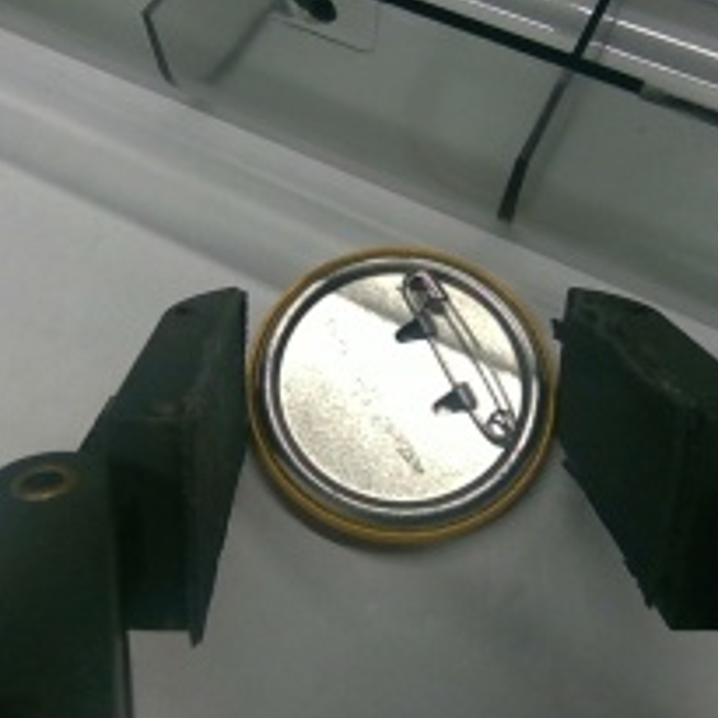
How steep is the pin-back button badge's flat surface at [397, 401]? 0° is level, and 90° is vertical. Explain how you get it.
Normal (right, down, forward): (-0.01, -0.32, -0.95)
Up: (0.00, -0.36, -0.93)
Result: 2°

